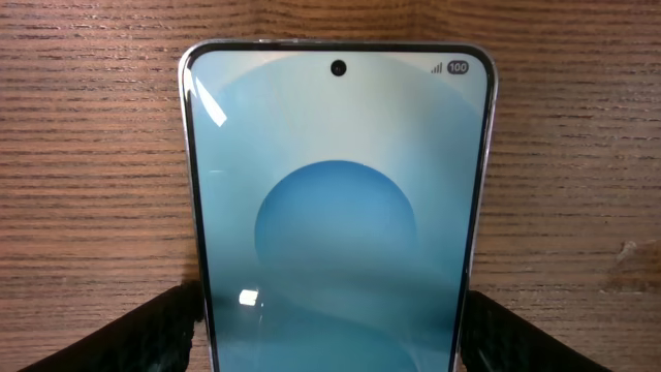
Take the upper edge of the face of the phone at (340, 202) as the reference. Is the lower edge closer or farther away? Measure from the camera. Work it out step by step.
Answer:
Normal (right, down, forward): x=0.03, y=0.27, z=-0.96
Result: Farther away
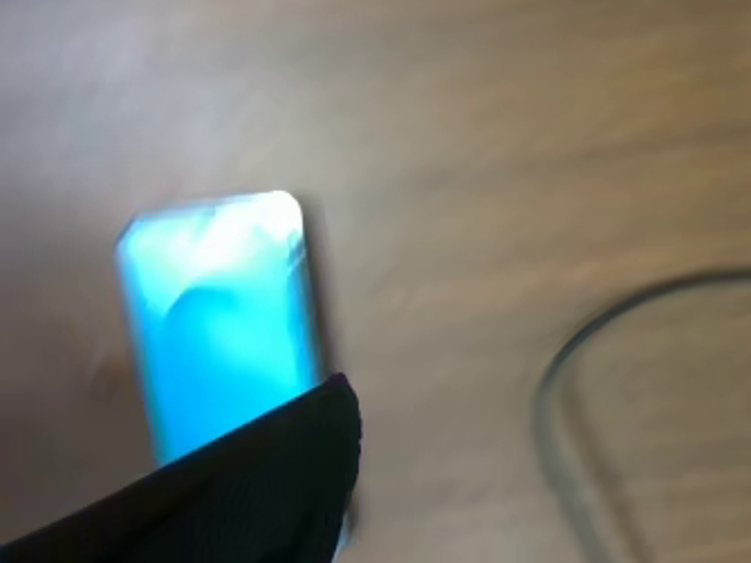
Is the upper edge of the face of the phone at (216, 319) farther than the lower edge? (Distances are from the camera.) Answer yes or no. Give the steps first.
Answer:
Normal (right, down, forward): x=-0.43, y=0.23, z=-0.87
Result: No
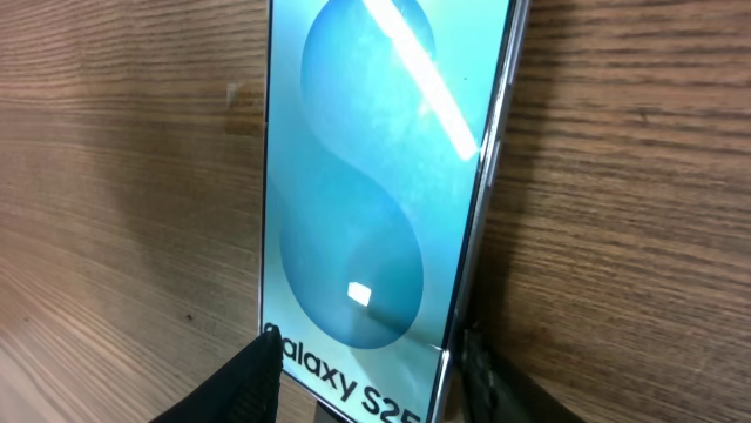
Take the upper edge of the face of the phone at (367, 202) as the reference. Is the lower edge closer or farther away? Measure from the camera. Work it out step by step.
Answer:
Normal (right, down, forward): x=-0.53, y=0.20, z=-0.82
Result: Farther away
